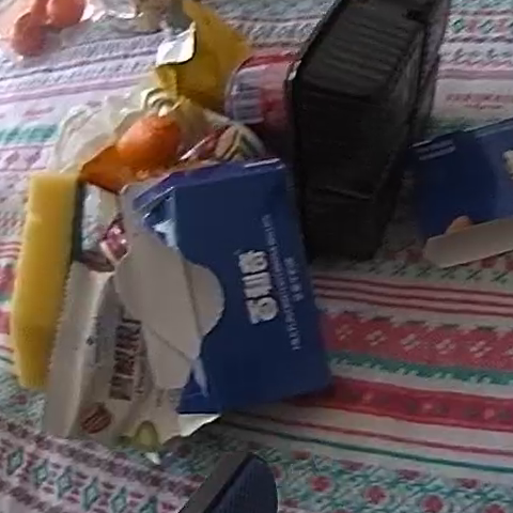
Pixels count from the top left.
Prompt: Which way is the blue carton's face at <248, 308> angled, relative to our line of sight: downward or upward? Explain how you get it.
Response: Normal (right, down, forward): x=0.01, y=-0.22, z=-0.98
Result: Upward

